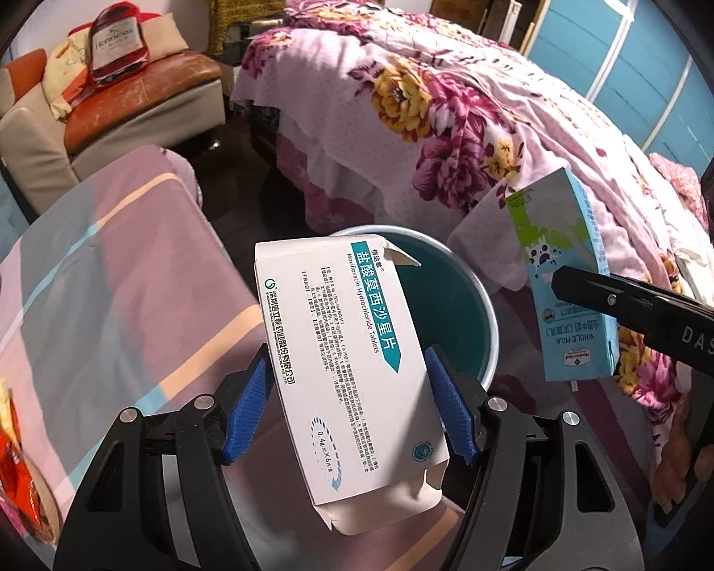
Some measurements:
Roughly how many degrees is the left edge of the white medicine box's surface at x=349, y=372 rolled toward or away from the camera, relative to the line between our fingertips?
8° toward

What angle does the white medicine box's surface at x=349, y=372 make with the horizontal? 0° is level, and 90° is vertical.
5°

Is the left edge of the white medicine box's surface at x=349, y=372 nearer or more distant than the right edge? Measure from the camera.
nearer

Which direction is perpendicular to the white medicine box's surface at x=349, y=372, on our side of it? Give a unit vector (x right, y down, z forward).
[0.18, -0.39, -0.91]

